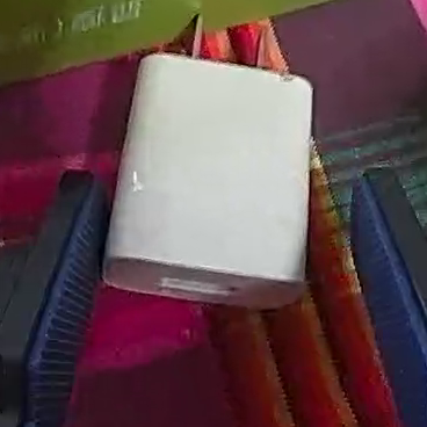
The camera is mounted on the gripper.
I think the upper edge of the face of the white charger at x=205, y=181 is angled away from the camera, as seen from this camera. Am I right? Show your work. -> Normal (right, down, forward): x=0.14, y=-0.33, z=-0.93
Result: yes
